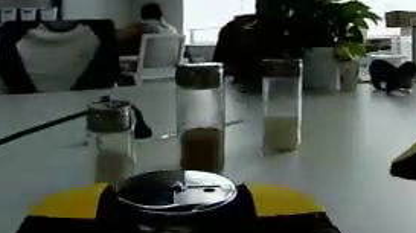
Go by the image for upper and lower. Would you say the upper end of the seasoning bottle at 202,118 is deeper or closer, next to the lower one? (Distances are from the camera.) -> Closer
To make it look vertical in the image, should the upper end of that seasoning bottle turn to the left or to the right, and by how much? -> Turn it to the right by 4 degrees
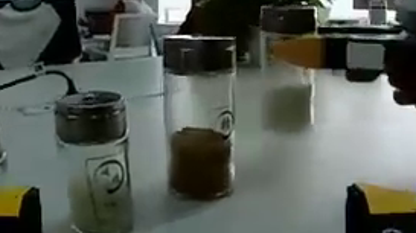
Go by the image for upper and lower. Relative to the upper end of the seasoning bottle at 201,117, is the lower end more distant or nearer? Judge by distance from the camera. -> More distant
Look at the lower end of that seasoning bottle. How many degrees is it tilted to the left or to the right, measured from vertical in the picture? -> To the right by 1 degree
